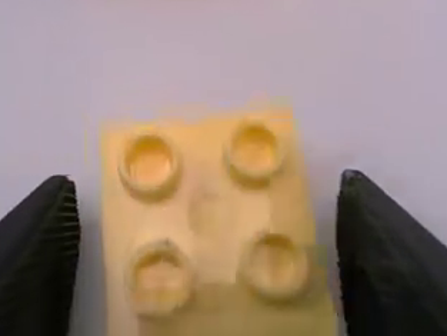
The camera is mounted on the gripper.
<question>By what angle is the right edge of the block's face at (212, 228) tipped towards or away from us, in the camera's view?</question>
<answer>away by 3 degrees</answer>
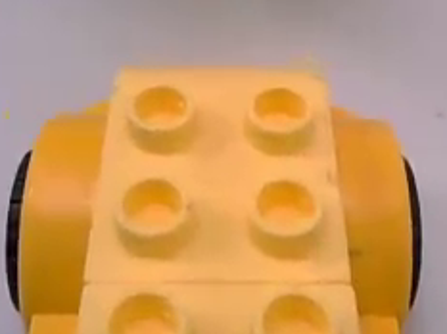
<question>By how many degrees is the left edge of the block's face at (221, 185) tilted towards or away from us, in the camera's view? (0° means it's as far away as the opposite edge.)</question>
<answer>towards by 2 degrees</answer>
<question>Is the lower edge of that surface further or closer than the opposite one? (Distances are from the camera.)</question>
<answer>closer</answer>
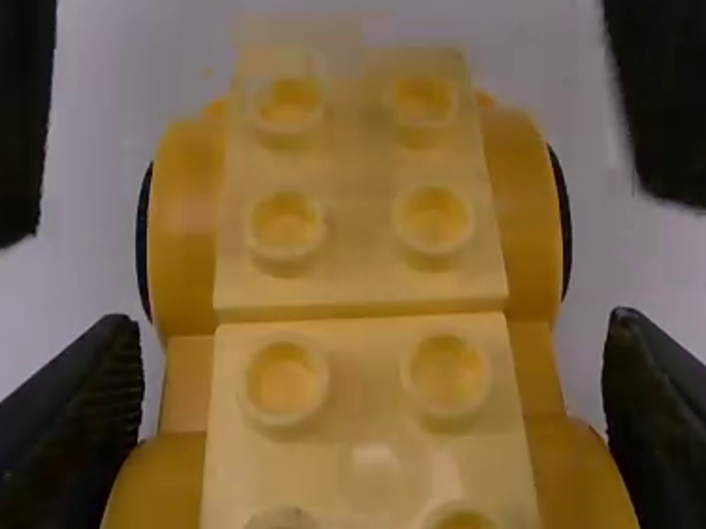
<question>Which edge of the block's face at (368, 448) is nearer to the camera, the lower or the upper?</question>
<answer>lower</answer>
